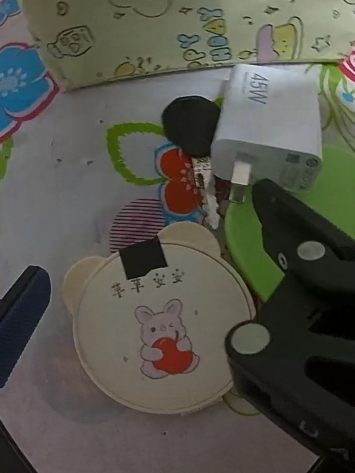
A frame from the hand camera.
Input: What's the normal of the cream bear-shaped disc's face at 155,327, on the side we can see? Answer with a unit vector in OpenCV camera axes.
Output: [0.02, -0.25, -0.97]
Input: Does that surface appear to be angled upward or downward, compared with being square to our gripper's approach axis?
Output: Upward
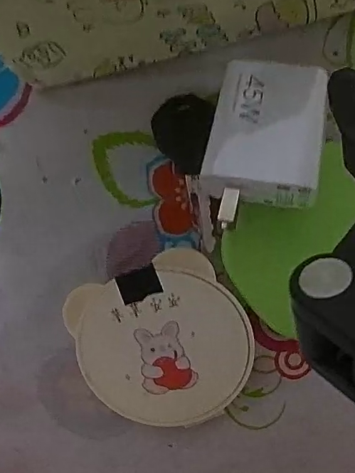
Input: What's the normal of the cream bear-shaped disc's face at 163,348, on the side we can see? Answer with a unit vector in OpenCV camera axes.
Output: [-0.08, -0.10, -0.99]
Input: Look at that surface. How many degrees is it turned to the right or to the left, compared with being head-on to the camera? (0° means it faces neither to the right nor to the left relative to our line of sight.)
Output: 7 degrees to the left
